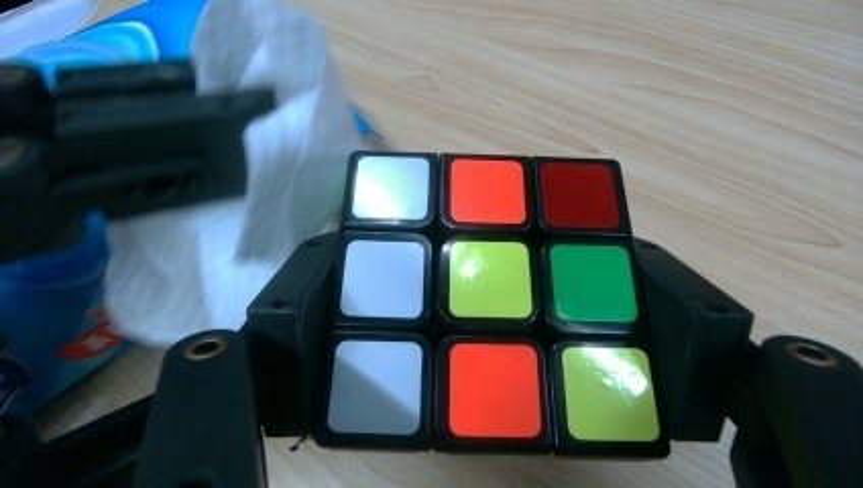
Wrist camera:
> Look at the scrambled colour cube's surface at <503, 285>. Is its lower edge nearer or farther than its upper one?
Nearer.
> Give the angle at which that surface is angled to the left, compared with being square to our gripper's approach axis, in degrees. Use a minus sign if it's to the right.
2
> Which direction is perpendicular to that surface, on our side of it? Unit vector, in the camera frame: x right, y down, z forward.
(-0.01, -0.42, -0.91)
